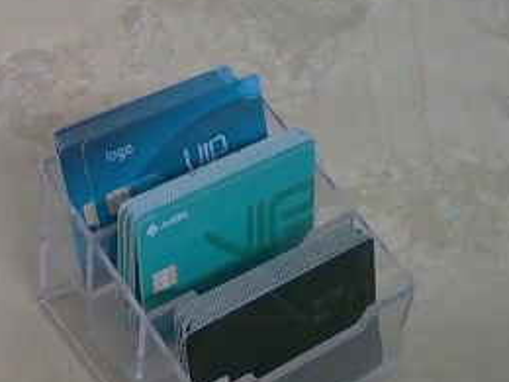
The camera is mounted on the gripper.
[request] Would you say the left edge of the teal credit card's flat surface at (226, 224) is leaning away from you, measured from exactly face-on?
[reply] No.
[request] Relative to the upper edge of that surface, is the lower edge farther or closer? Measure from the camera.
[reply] Farther.
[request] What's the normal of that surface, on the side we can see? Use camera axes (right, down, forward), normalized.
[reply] (0.74, 0.22, -0.64)
